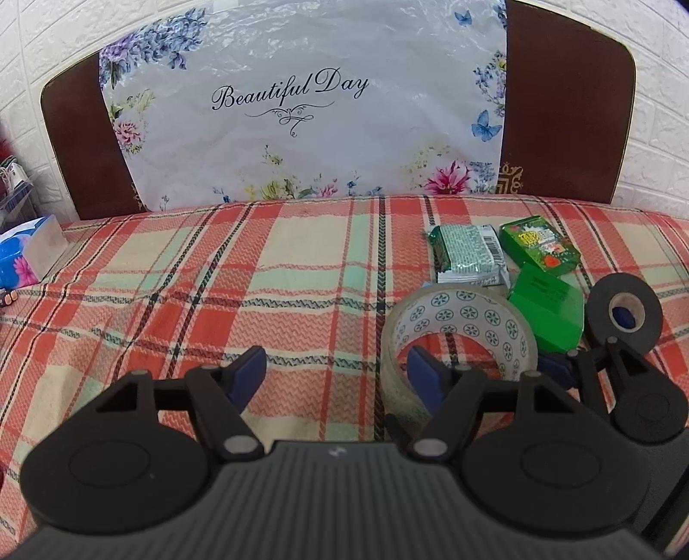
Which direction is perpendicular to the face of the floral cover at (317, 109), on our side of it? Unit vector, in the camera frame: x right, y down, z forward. [-0.04, 0.66, -0.75]
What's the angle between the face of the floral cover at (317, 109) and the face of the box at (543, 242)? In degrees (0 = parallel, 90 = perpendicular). 83 degrees.
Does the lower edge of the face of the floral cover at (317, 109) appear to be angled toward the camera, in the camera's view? No.
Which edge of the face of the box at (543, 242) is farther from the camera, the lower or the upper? Upper.
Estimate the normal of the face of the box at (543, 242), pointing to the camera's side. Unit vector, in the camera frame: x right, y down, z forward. [-0.07, -0.67, -0.74]
